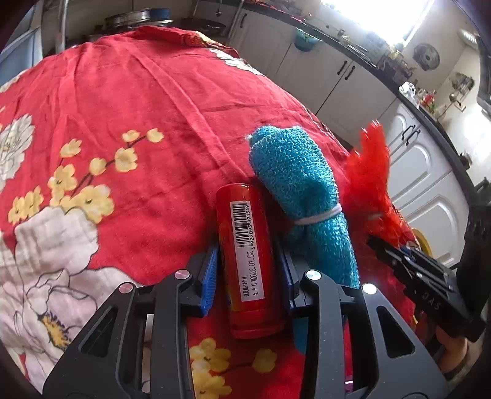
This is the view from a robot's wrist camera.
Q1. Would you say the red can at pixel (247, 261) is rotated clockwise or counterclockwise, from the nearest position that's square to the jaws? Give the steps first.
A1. Ends: upper (235, 183); lower (259, 337)
Axis, lower to upper (right, down, forward): (-0.15, -0.93, 0.34)
Fingers: (-0.01, -0.28, 0.96)
Result: counterclockwise

